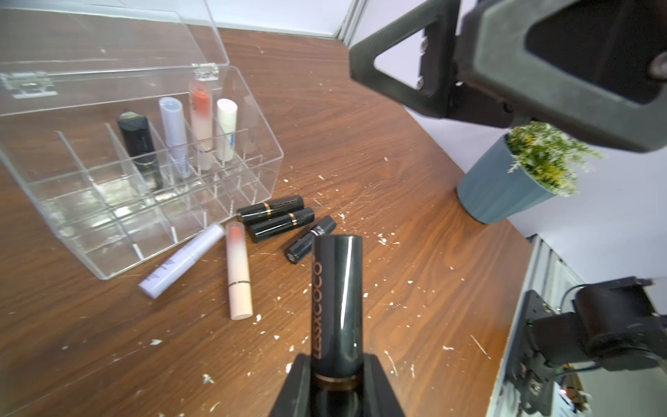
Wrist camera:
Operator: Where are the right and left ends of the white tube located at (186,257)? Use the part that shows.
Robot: (222,226) and (145,292)
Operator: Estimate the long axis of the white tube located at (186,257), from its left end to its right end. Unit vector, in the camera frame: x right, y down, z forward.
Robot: [0.43, -0.55, 0.71]
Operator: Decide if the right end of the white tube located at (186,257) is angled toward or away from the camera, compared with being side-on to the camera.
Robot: away from the camera
